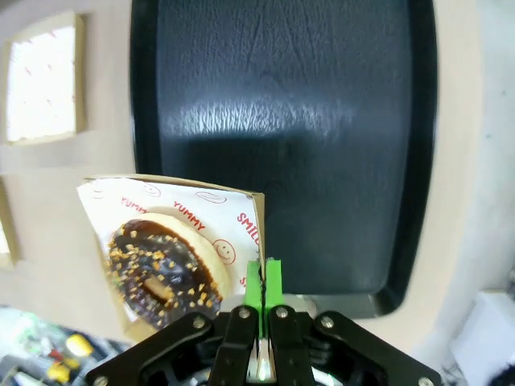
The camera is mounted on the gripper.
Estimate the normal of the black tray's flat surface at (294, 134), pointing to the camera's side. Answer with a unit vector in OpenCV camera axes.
[-0.06, 0.29, -0.95]

